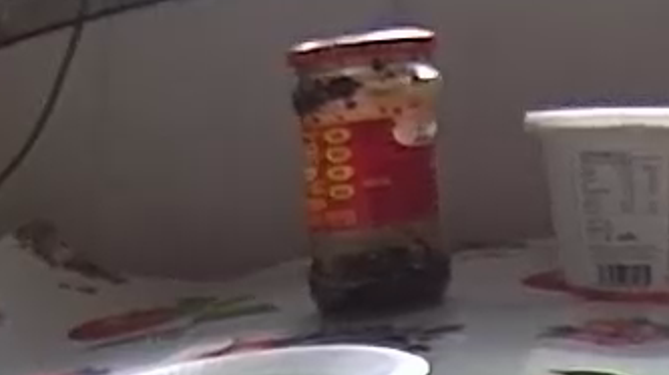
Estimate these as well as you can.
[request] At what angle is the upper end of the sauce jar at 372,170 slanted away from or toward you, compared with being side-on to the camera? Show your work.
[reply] Ends: upper 363,30; lower 384,312
Axis, lower to upper (right, down, forward): [-0.11, -0.99, -0.08]
Result: 4 degrees toward.
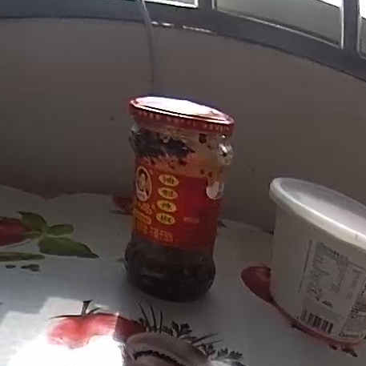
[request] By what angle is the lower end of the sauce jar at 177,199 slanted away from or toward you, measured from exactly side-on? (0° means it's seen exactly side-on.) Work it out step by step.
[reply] Ends: lower 168,300; upper 179,99
Axis, upper to lower (right, down, forward): [-0.11, 0.95, 0.28]
Result: 19 degrees away.
